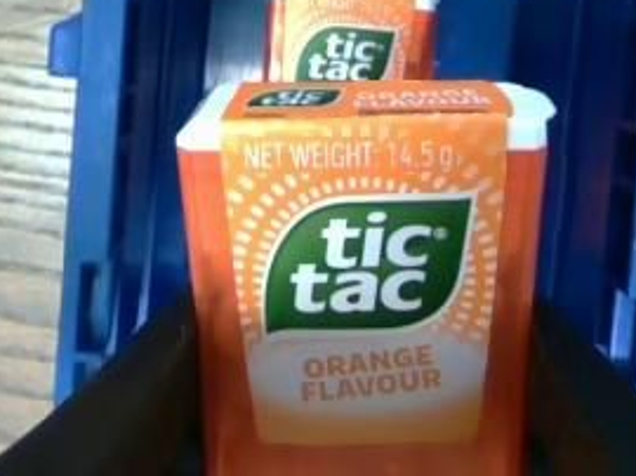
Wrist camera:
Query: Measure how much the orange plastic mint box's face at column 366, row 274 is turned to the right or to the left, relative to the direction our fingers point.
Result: 2 degrees right
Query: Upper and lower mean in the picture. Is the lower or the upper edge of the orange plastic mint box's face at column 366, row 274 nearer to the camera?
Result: Upper
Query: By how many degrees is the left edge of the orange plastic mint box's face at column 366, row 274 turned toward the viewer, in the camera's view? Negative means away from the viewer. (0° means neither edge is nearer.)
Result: -1
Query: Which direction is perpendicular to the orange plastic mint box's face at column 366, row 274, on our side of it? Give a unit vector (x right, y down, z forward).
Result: [-0.07, 0.36, -0.93]
